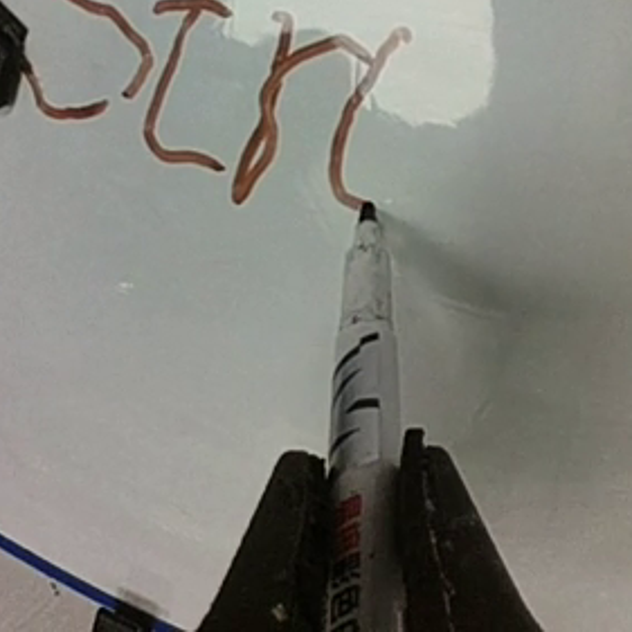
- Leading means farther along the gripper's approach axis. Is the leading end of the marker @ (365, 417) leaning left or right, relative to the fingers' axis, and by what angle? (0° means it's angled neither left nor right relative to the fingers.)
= right by 1 degree
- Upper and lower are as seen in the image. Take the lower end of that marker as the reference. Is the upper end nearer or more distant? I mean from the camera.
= more distant
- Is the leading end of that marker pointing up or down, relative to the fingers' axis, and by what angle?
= down by 5 degrees
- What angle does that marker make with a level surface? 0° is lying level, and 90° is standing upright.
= 25 degrees
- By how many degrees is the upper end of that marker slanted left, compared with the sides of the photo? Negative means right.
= -1
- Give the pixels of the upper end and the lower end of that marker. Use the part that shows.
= (368, 203) and (362, 631)
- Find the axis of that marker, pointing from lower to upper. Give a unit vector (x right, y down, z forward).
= x=0.06, y=-0.61, z=0.79
